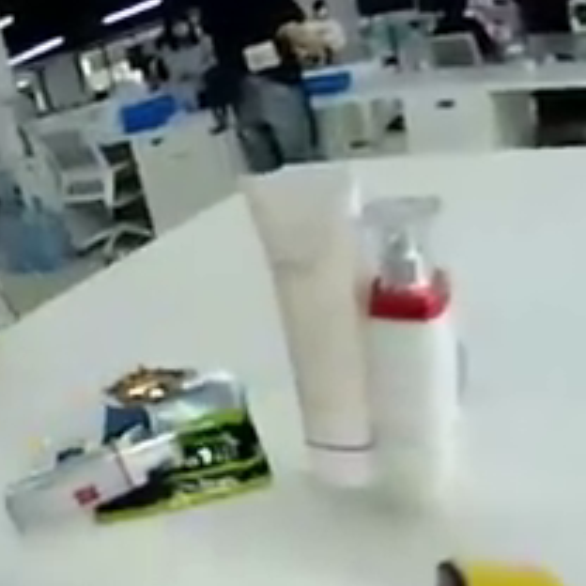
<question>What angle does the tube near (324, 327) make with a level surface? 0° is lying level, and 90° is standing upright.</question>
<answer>87 degrees</answer>
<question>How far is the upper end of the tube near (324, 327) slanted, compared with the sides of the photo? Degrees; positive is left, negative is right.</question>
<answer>8</answer>
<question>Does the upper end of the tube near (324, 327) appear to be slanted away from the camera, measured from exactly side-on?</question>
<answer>No</answer>
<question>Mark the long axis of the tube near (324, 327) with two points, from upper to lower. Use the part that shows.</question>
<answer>(297, 166) and (341, 488)</answer>
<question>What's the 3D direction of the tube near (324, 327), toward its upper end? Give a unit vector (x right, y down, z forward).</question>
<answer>x=-0.15, y=-0.93, z=-0.34</answer>
